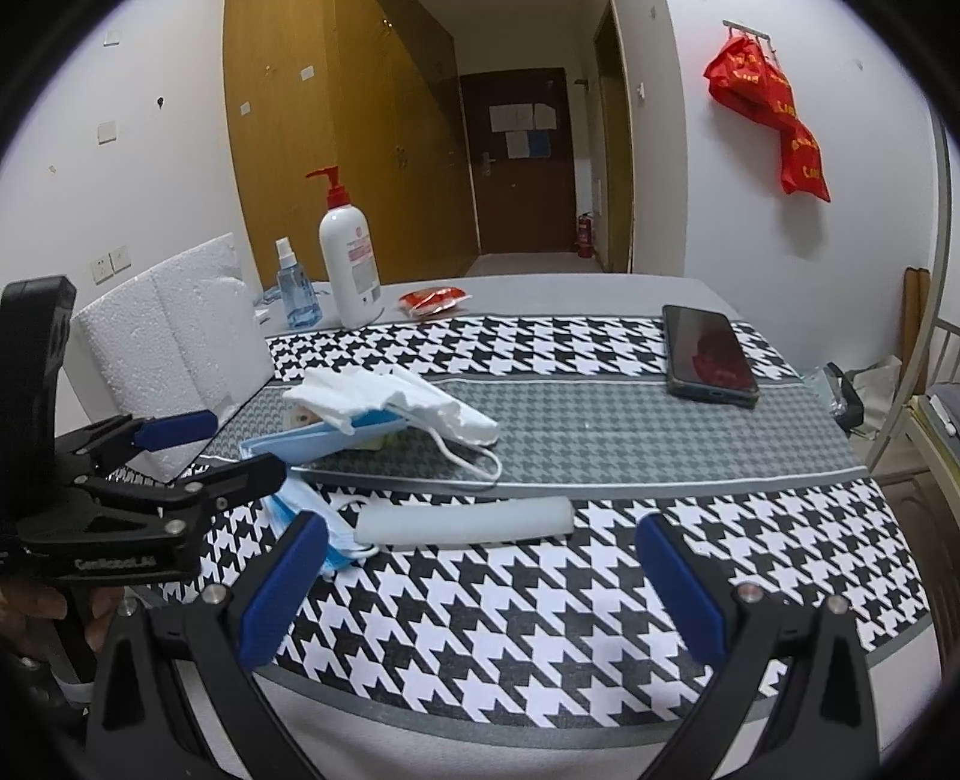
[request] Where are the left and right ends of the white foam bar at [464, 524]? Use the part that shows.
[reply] [354, 526] and [574, 514]
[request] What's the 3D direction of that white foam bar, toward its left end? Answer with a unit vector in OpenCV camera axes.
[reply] [-1.00, 0.08, 0.04]
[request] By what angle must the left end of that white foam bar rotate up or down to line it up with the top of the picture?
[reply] Turn it 3 deg up.
